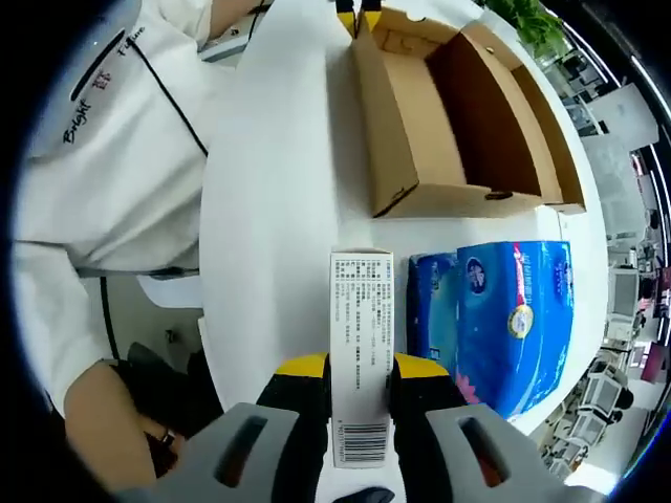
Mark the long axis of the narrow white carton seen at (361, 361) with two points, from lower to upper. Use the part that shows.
(358, 468) and (362, 249)
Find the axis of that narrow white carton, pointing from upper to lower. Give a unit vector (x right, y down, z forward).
(-0.02, 0.99, -0.15)
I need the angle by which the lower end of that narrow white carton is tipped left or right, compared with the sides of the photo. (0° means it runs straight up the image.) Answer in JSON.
{"direction": "left", "degrees": 1}
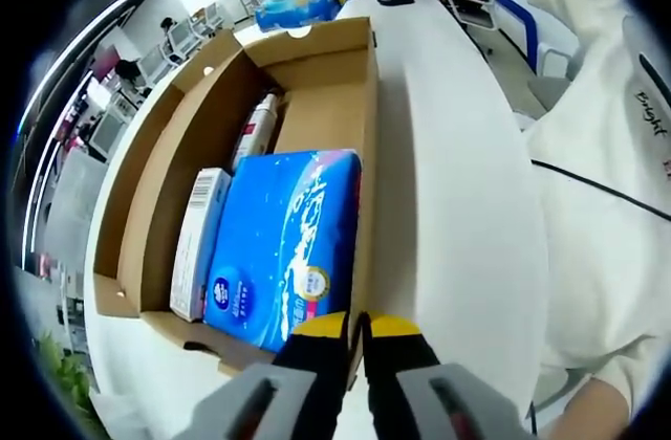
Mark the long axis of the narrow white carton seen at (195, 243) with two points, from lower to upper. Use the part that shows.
(185, 321) and (217, 167)
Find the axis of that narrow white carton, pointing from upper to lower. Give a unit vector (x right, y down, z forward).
(-0.13, 0.95, -0.28)
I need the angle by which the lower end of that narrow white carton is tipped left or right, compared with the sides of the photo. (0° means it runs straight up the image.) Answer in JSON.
{"direction": "left", "degrees": 12}
